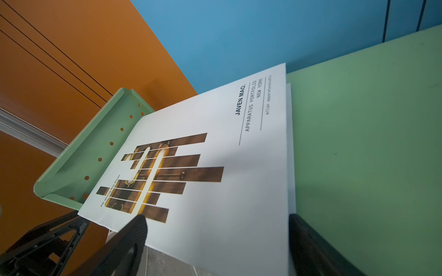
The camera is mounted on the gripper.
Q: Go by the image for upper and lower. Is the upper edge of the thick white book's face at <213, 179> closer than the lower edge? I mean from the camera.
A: no
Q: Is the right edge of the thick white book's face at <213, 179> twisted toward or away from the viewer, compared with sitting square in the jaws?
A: toward
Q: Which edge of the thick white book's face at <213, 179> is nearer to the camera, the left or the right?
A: right
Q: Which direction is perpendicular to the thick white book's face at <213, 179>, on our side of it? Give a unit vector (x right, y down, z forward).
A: (-0.47, -0.58, -0.66)
